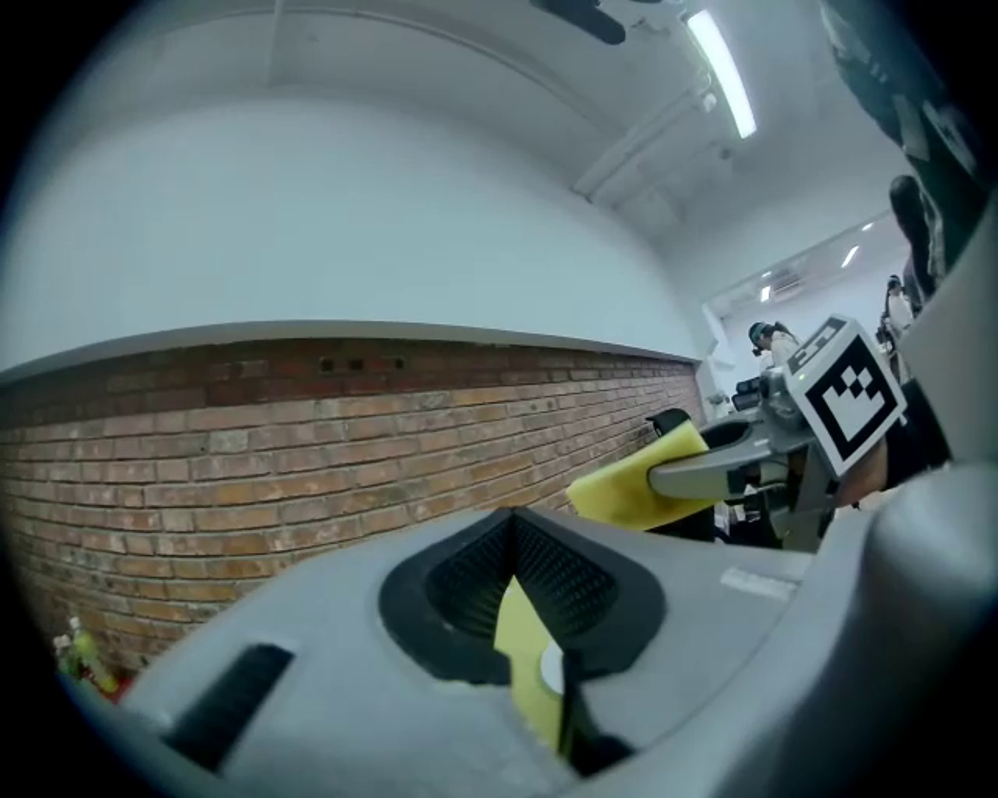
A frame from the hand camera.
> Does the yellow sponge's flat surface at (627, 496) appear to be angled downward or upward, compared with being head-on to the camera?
down
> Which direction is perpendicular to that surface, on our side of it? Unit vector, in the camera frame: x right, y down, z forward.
(-0.36, 0.12, -0.92)
